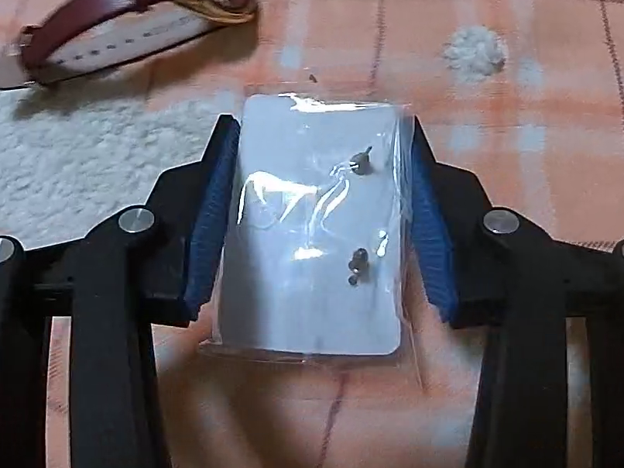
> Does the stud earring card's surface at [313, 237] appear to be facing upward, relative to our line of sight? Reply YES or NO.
YES
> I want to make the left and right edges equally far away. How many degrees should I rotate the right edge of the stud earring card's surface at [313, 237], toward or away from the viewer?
Turn it away from the viewer by 5 degrees
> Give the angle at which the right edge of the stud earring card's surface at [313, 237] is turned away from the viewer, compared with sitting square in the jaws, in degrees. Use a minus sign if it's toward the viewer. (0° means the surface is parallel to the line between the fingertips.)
-5
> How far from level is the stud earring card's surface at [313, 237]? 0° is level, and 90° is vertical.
7 degrees
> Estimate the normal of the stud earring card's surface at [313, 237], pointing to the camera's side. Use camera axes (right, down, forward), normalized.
x=-0.09, y=-0.15, z=-0.98
